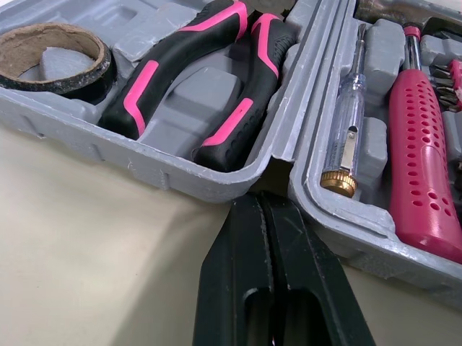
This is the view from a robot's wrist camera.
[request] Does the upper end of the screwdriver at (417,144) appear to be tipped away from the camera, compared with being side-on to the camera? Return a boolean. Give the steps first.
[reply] Ends: upper (406,25); lower (427,260)
Axis, lower to upper (right, down, forward): (0.34, -0.72, 0.60)
Result: True
